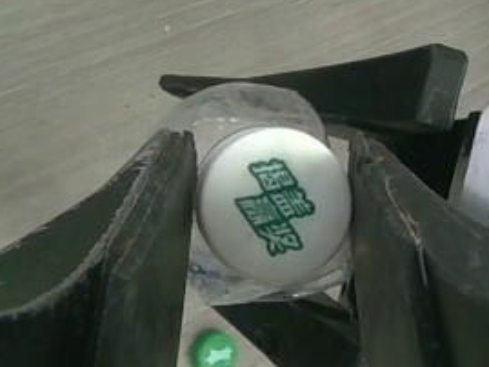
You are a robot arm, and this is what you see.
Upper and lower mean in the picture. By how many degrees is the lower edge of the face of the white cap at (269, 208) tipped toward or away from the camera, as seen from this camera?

away by 7°

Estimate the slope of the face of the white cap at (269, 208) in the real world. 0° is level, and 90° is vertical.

32°

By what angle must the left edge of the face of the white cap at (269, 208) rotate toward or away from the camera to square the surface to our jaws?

turn it away from the camera by 2°

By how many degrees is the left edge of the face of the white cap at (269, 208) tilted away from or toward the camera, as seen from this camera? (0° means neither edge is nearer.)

toward by 2°

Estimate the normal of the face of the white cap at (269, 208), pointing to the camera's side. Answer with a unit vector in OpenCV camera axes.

(-0.01, 0.09, -1.00)

